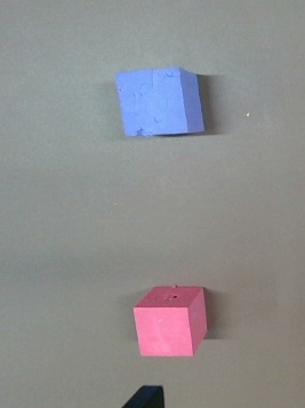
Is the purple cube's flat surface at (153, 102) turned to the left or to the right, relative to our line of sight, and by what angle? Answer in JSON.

{"direction": "left", "degrees": 20}

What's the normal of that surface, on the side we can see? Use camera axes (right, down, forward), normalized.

[-0.34, 0.22, -0.91]

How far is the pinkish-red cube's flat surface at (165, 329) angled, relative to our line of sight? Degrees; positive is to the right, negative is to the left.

-22

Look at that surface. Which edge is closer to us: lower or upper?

upper

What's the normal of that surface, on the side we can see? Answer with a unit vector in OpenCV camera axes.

[-0.38, 0.20, -0.90]

